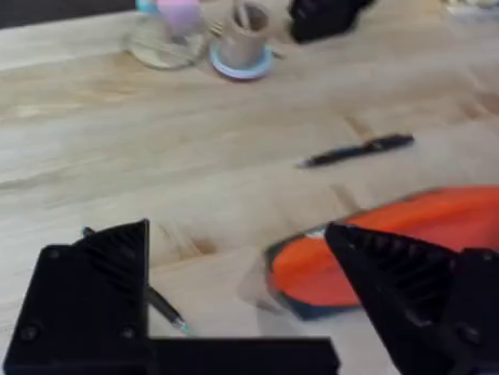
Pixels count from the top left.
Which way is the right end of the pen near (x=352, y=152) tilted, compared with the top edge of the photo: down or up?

Up.

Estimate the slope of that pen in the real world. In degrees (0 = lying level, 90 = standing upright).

0 degrees.

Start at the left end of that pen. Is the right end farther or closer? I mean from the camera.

Farther.

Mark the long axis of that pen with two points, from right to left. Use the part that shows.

(x=413, y=137) and (x=298, y=165)

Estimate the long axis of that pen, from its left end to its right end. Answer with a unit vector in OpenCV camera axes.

(0.89, -0.23, 0.39)

